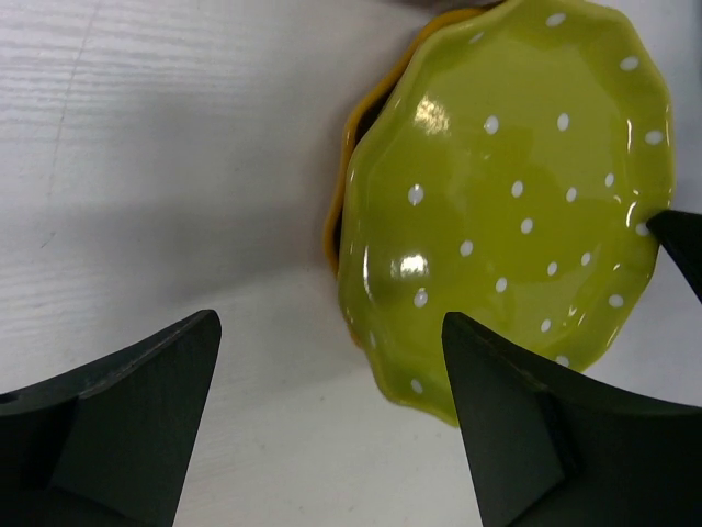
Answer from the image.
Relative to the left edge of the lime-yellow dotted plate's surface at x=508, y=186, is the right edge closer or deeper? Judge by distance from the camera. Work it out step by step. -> Normal (right, down, forward): (0.41, 0.27, -0.87)
Result: deeper
